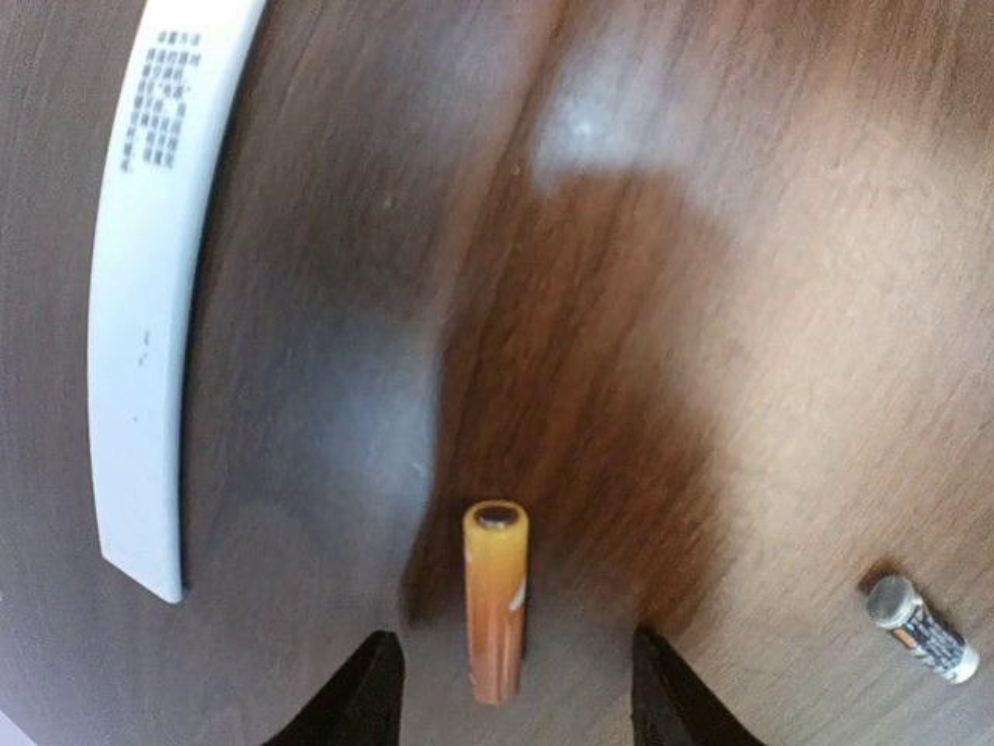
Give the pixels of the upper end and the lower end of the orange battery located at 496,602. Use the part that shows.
496,499 and 496,704
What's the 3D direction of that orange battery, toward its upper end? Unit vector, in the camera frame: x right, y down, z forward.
(0.01, -0.95, -0.30)
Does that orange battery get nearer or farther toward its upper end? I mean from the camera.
nearer
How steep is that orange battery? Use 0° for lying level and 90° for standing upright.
0 degrees
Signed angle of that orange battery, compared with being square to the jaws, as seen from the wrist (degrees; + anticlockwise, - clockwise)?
-1
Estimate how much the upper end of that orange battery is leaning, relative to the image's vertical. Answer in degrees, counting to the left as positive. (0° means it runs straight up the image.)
0
